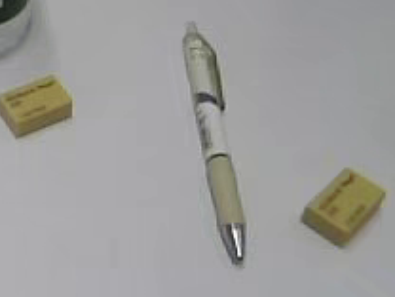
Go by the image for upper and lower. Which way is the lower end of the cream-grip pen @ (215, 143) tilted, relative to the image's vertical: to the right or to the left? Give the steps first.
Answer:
Ends: lower (237, 264); upper (193, 22)
Result: to the right
